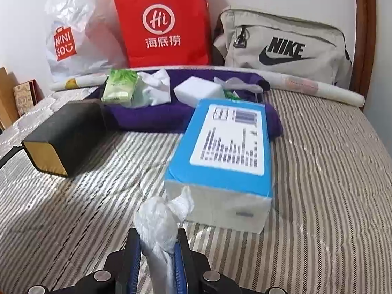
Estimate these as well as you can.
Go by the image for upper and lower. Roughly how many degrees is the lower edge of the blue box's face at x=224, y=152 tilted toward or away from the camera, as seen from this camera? 51° toward the camera
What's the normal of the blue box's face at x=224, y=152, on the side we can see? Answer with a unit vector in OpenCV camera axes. (-0.03, -0.79, -0.61)
